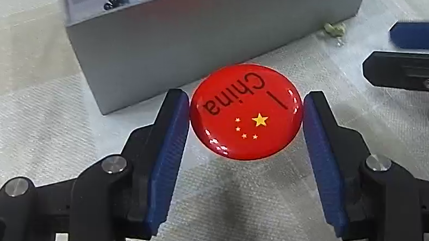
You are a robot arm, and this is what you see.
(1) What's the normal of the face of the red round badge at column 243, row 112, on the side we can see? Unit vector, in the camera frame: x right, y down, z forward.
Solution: x=-0.09, y=-0.41, z=-0.91
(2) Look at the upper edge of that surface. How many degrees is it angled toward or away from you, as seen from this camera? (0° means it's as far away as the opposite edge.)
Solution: away by 25°
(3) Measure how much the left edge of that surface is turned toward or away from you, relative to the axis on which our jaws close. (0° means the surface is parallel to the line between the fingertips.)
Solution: away by 2°
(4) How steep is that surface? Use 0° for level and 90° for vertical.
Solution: 8°
